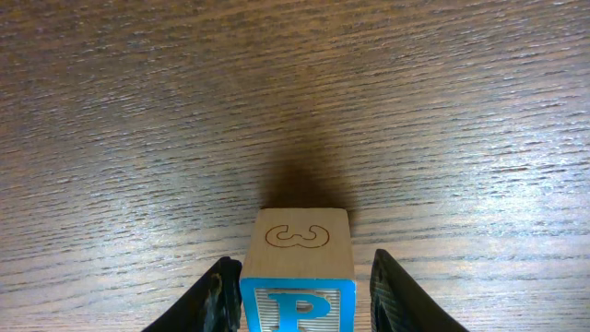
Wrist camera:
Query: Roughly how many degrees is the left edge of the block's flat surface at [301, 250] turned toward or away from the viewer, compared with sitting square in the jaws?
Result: 3° away.
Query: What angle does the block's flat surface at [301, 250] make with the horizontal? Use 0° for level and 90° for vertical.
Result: 86°.
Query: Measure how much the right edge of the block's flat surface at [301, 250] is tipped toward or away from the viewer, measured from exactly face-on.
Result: 3° toward.
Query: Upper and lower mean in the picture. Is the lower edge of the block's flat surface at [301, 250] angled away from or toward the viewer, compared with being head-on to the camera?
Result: Toward.
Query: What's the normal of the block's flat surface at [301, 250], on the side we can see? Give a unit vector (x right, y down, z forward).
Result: x=-0.05, y=-0.86, z=-0.51
